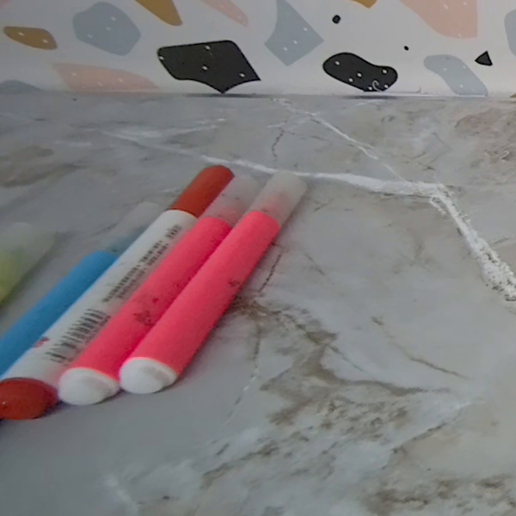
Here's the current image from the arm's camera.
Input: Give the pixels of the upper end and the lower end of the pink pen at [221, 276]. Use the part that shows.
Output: [294, 175] and [137, 393]
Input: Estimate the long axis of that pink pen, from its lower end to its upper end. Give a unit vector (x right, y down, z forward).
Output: (0.32, -0.63, 0.71)
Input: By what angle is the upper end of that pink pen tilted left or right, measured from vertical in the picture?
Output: right by 36°
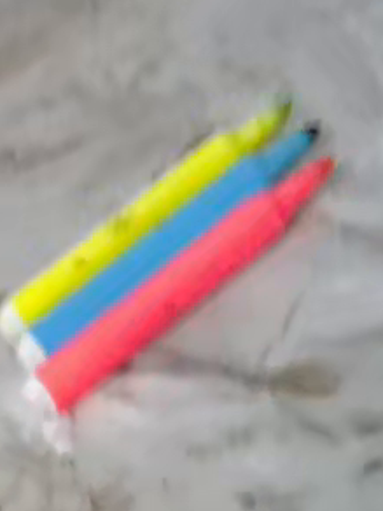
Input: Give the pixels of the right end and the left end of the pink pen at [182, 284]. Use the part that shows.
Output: [334, 161] and [45, 395]
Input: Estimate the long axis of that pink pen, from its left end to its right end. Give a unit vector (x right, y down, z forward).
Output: (0.72, -0.57, 0.39)
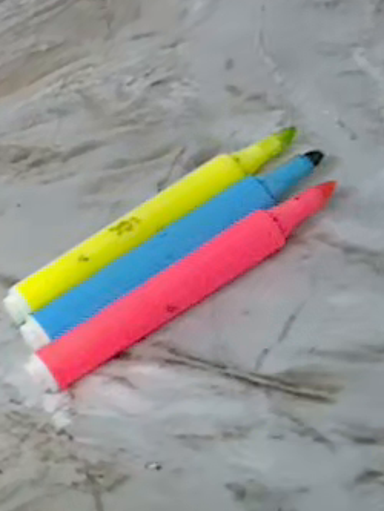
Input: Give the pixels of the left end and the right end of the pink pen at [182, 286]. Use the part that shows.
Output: [46, 374] and [336, 185]
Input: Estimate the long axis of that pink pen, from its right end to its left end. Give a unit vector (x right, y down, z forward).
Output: (-0.75, 0.55, -0.36)
